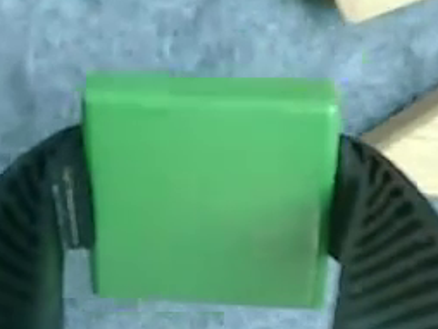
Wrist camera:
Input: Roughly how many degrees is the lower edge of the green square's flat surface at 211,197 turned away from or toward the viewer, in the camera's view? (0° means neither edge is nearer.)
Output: 36 degrees away.
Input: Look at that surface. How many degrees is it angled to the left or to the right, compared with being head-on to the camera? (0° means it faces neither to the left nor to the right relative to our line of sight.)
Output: 6 degrees left.
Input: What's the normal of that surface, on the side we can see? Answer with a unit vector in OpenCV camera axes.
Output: x=-0.08, y=0.55, z=-0.83
